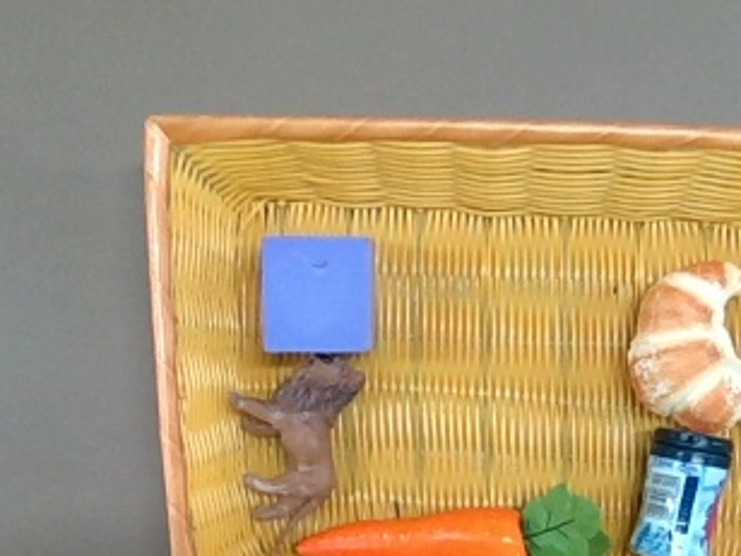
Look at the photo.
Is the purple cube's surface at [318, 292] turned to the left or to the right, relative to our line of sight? to the left
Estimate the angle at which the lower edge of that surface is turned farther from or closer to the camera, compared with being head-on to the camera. closer to the camera by 5°
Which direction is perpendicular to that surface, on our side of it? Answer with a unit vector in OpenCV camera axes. x=-0.11, y=-0.09, z=-0.99
